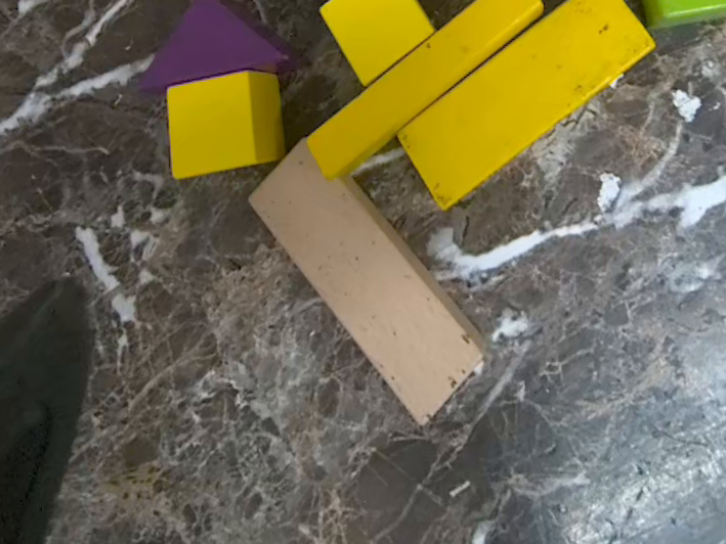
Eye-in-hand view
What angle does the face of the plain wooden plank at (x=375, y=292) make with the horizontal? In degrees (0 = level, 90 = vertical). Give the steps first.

Normal (right, down, forward): x=-0.24, y=0.17, z=-0.96
Up: x=-0.24, y=0.17, z=-0.96
Result: 0°.

